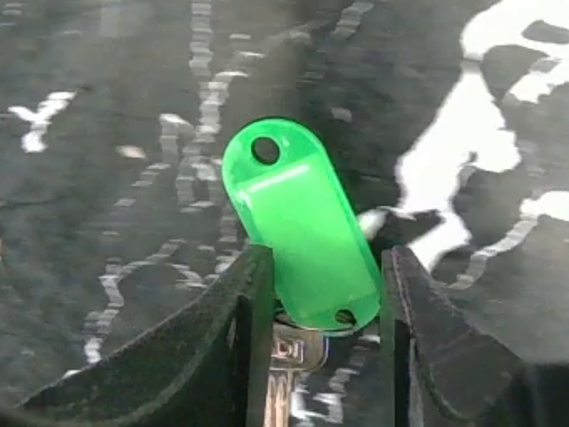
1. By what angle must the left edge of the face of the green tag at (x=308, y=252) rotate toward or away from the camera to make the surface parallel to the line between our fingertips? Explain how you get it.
Normal (right, down, forward): [-0.10, 0.41, -0.91]
Line between the fingertips: [1.00, 0.00, -0.10]
Result: turn it toward the camera by 1 degree
